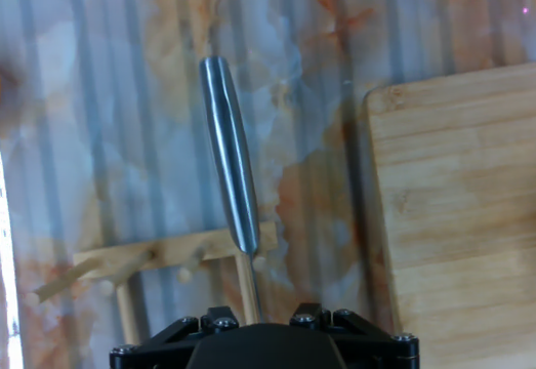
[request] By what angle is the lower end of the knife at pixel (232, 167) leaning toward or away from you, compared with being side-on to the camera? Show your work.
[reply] Ends: lower (254, 274); upper (209, 57)
Axis, upper to lower (right, down, forward): [0.19, 0.98, 0.07]
Result: 1 deg away.
